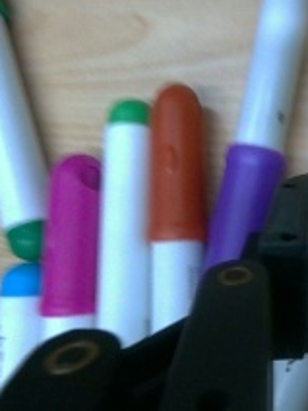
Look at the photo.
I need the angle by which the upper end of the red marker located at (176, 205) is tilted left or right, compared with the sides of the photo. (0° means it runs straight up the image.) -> 0°
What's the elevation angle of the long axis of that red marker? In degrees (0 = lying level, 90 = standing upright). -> 0°
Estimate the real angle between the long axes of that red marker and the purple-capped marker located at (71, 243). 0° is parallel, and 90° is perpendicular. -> 1°
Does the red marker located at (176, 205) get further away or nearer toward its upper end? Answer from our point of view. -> Further away
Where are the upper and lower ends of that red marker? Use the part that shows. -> (177, 84) and (176, 329)
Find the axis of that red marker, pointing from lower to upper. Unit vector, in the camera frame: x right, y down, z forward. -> (0.01, -0.99, 0.16)
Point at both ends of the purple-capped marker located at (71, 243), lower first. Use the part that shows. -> (67, 336) and (76, 155)
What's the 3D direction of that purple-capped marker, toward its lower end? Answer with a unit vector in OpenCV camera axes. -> (-0.01, 0.99, -0.15)
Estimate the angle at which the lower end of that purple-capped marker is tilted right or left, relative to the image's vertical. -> Left by 3°
